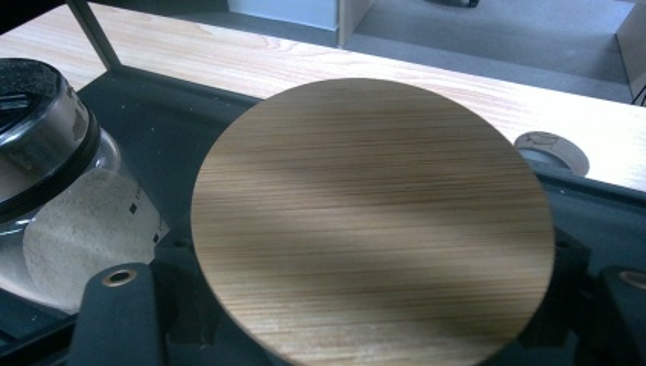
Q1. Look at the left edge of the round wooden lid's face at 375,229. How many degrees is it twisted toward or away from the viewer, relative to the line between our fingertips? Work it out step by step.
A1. Normal (right, down, forward): x=0.00, y=-0.54, z=-0.84
Line between the fingertips: x=1.00, y=0.01, z=0.01
Result: 0°

